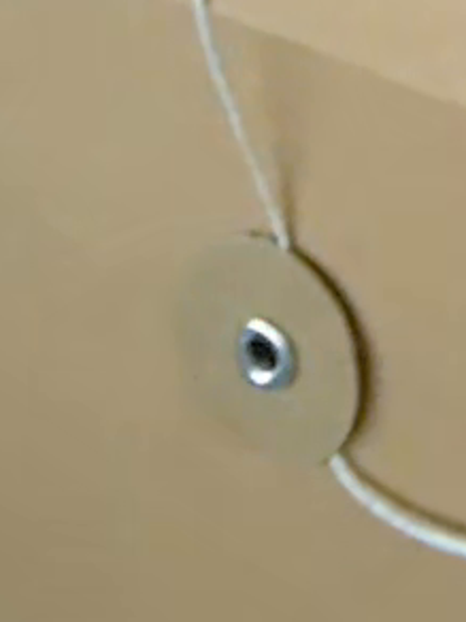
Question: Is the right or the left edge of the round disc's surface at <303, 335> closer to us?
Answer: Right

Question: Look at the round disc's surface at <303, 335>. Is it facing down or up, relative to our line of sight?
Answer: Down

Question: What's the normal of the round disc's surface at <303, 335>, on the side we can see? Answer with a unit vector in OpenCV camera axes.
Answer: [-0.72, 0.45, -0.52]

